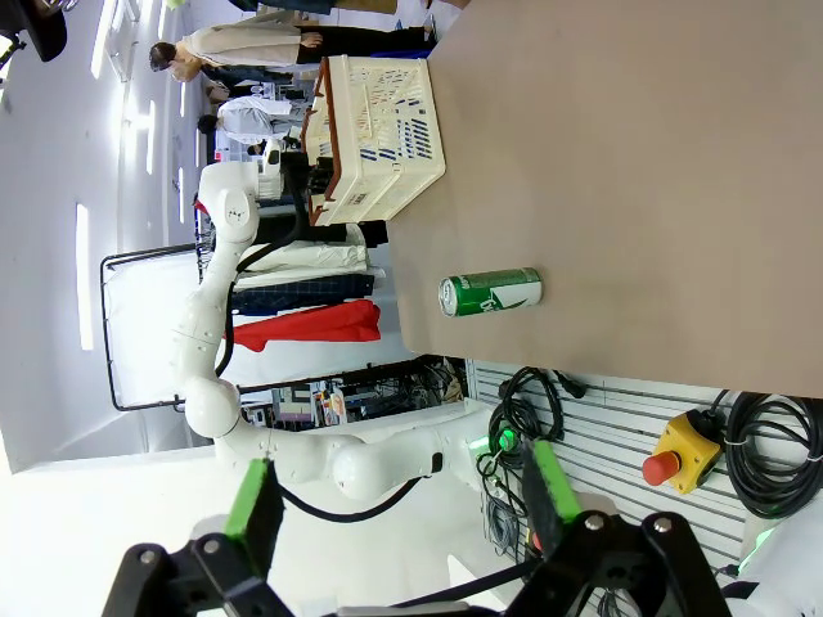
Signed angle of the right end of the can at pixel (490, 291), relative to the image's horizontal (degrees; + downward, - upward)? -5
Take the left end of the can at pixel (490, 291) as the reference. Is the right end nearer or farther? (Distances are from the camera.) farther
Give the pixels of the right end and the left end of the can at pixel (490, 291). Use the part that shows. (542, 287) and (438, 296)
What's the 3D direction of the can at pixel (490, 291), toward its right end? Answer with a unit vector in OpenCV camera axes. x=0.95, y=-0.10, z=0.28
